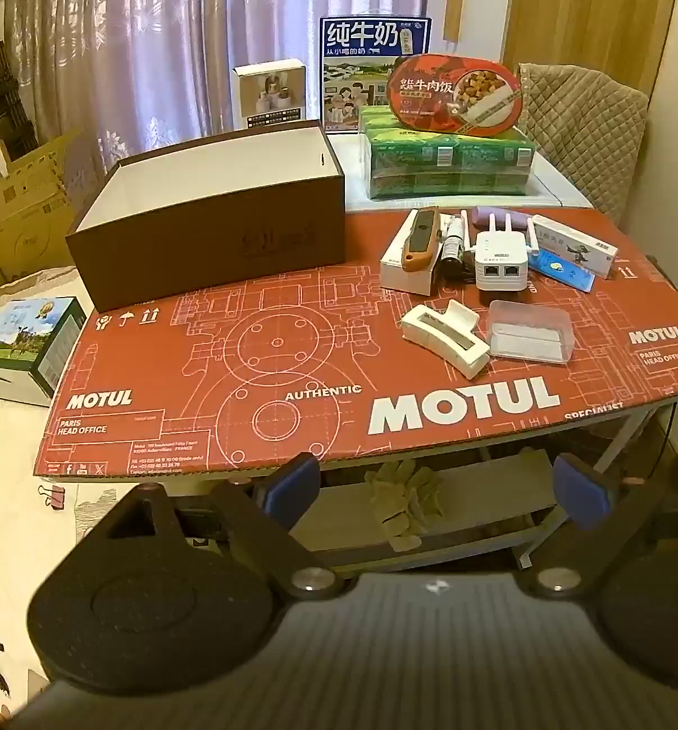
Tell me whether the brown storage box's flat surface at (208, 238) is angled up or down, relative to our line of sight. down
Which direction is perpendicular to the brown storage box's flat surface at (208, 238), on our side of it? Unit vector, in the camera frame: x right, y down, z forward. (0.21, 0.72, -0.67)
